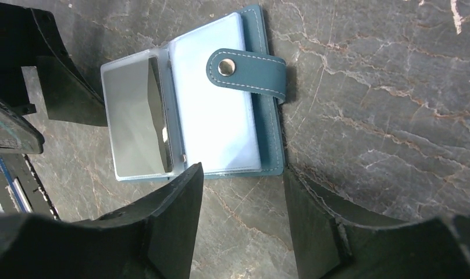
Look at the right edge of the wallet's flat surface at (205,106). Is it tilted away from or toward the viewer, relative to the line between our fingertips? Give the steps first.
Normal (right, down, forward): [-0.43, 0.05, -0.90]
Line between the fingertips: [1.00, 0.00, -0.04]
Result: Toward.
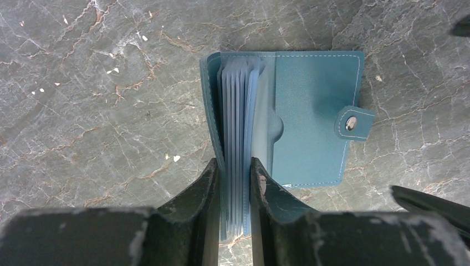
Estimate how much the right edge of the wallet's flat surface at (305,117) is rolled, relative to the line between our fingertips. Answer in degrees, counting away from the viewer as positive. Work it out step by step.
Normal (right, down, forward): [0.01, 0.36, -0.93]
Line between the fingertips: [1.00, -0.01, -0.01]
Result: 1
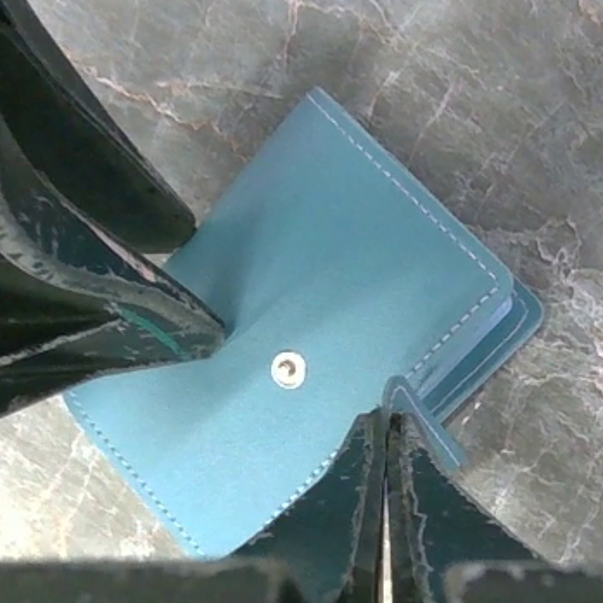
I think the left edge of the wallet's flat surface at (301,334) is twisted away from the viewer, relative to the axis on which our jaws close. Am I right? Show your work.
Normal (right, down, forward): [-0.42, -0.05, -0.91]
Line between the fingertips: [0.99, 0.00, -0.13]
Result: Yes.
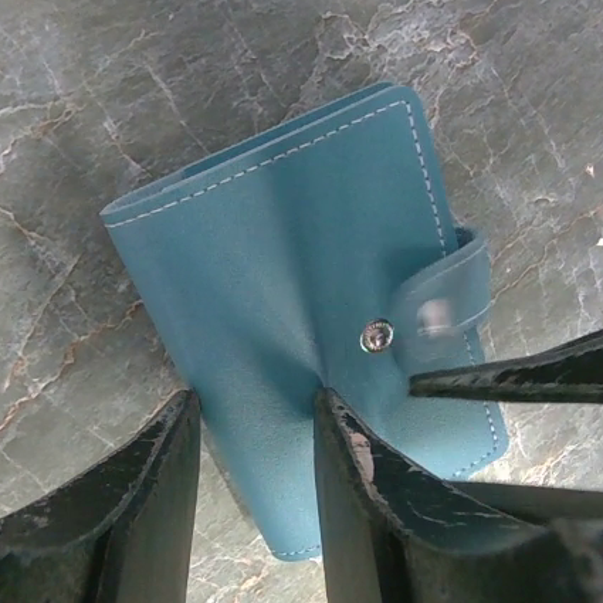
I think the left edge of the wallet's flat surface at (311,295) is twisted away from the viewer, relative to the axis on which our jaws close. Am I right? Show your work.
Normal (right, down, forward): [0.28, 0.31, -0.91]
Line between the fingertips: [1.00, -0.01, 0.07]
Result: No.
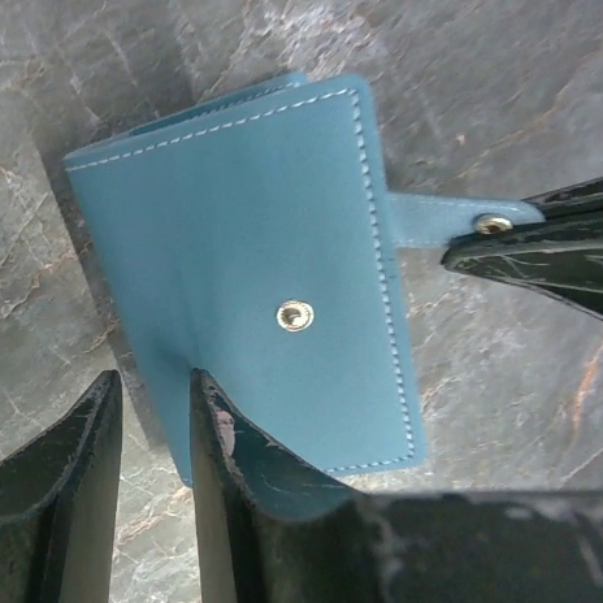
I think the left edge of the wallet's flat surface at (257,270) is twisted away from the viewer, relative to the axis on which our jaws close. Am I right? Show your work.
Normal (right, down, forward): [0.04, 0.36, -0.93]
Line between the fingertips: [0.97, 0.00, 0.24]
Result: Yes.
